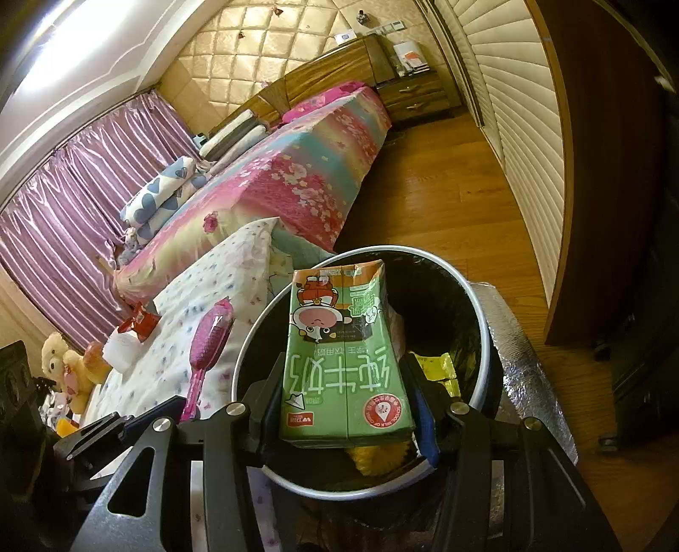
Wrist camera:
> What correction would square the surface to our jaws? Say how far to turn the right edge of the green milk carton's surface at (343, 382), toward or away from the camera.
Turn it away from the camera by 7 deg.
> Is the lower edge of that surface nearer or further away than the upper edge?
Nearer.
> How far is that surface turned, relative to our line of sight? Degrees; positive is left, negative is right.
7
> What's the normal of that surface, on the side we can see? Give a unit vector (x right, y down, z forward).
[-0.13, -0.72, -0.69]
